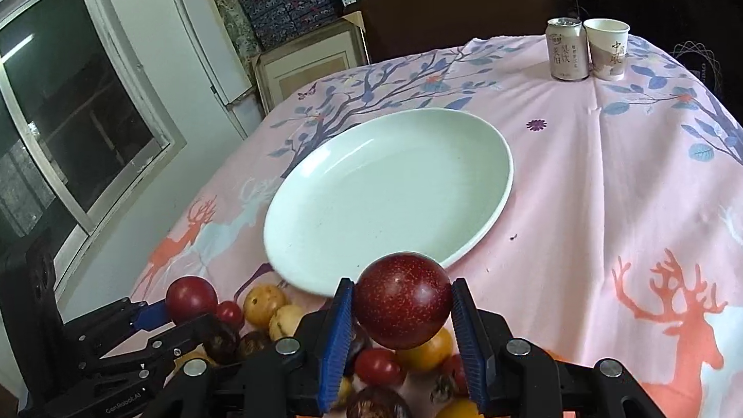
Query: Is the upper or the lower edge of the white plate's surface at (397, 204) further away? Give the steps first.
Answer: Normal (right, down, forward): (-0.38, -0.68, -0.63)
Result: upper
